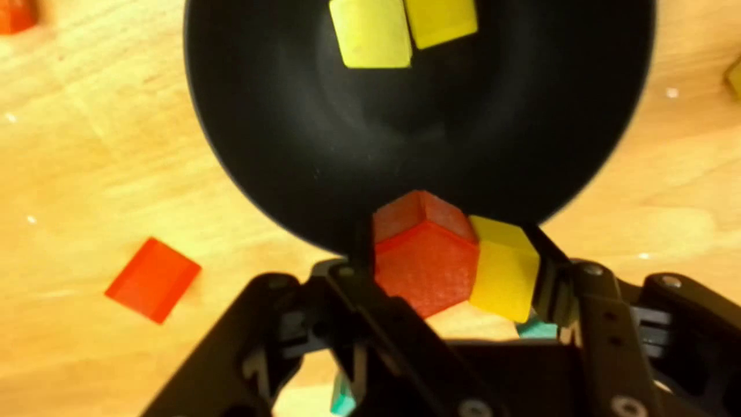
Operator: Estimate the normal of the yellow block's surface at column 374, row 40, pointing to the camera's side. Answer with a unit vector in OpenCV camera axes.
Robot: [-0.04, 0.44, -0.89]
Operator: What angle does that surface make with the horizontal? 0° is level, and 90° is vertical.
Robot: 5°
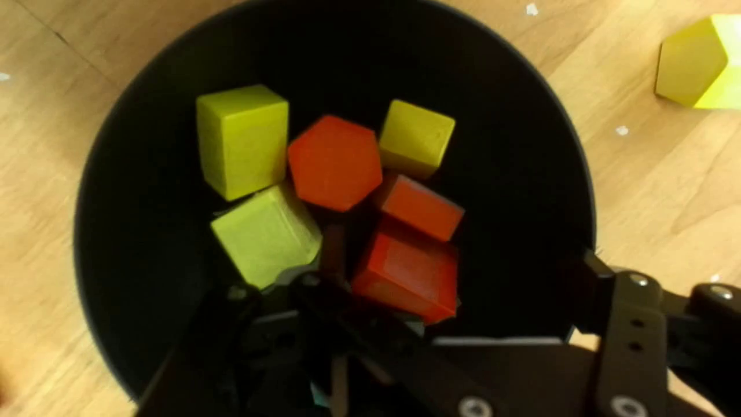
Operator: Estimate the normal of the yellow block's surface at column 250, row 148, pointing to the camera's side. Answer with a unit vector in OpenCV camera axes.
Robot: [0.60, 0.52, -0.61]
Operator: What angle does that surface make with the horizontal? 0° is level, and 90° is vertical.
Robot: 39°
